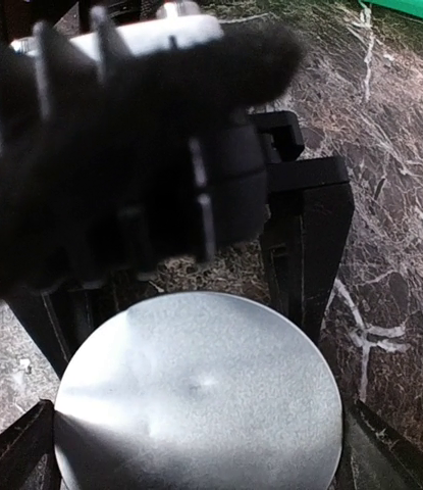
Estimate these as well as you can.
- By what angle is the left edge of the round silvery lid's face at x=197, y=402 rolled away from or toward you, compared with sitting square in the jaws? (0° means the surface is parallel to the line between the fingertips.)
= 0°
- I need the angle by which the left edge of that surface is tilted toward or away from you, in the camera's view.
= 0°
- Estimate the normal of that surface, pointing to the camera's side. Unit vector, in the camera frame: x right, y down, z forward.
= [0.03, -0.46, -0.89]
